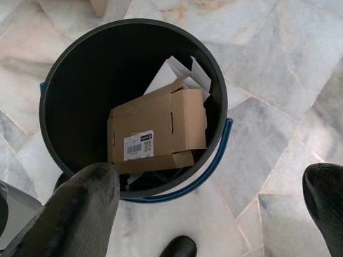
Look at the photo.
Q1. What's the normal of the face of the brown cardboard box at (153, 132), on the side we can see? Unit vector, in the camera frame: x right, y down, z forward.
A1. x=-0.71, y=-0.06, z=-0.70

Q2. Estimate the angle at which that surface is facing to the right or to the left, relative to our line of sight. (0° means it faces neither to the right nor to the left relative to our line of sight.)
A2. Left by 49°.

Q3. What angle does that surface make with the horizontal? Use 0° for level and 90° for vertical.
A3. 43°.

